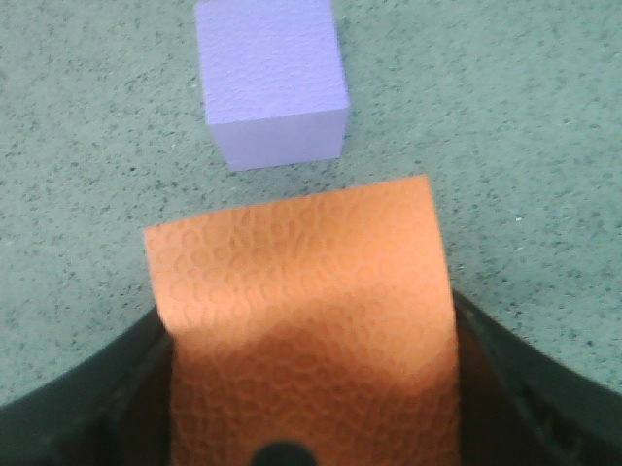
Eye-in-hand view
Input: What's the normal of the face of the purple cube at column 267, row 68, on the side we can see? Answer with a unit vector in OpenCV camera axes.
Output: x=-0.01, y=-0.22, z=-0.97
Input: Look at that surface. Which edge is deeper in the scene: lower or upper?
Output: Upper
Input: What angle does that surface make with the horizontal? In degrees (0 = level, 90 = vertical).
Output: 1°
